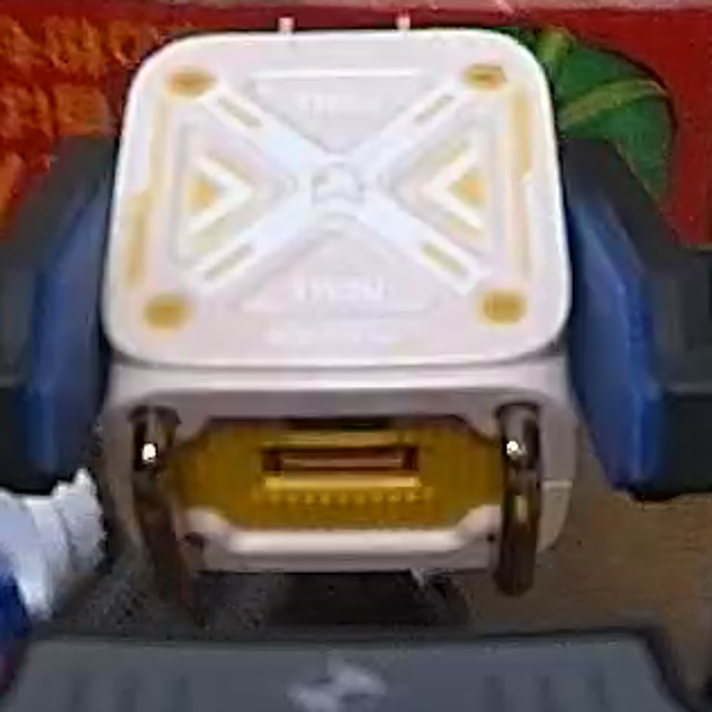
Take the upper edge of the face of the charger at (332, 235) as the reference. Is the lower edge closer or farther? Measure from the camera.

Closer.

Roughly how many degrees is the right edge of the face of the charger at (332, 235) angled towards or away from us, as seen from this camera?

Towards by 2°.

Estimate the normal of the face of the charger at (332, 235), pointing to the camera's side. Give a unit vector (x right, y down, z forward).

(-0.02, -0.57, -0.82)

